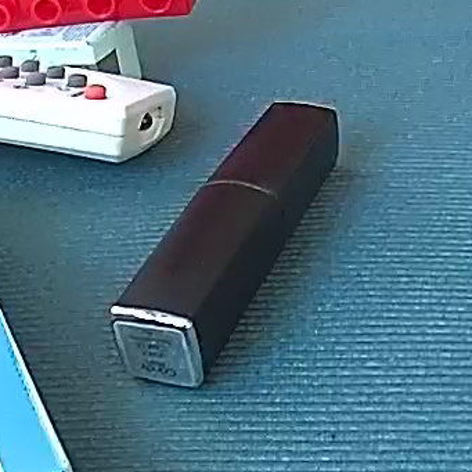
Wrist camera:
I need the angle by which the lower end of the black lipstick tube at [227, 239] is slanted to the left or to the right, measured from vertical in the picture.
34° left

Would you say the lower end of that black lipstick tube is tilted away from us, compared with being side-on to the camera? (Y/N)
N

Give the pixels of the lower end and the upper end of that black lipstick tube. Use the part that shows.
[137, 380] and [322, 102]

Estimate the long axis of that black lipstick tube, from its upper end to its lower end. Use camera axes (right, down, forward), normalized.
(-0.37, 0.58, -0.73)

